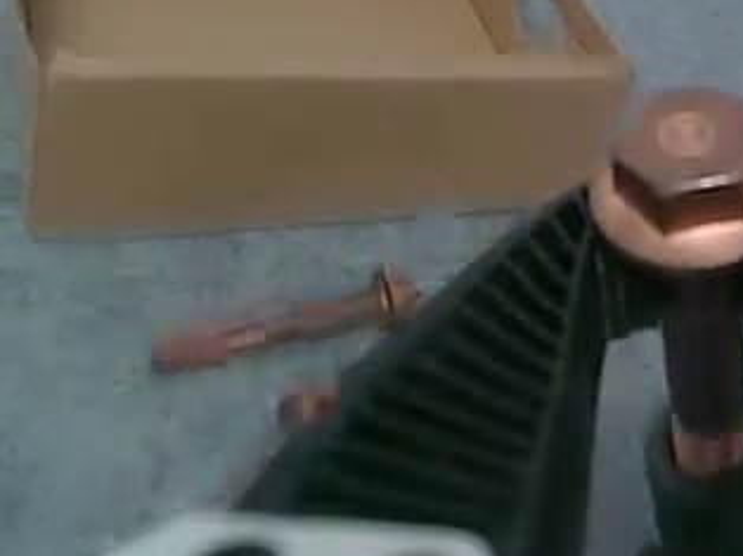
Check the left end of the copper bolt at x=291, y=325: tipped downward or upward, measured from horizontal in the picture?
down
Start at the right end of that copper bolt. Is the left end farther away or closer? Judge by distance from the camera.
closer
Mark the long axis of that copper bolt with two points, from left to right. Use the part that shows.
x=151, y=359 and x=419, y=294
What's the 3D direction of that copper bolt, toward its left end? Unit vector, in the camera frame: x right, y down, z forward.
(-0.93, 0.18, -0.32)
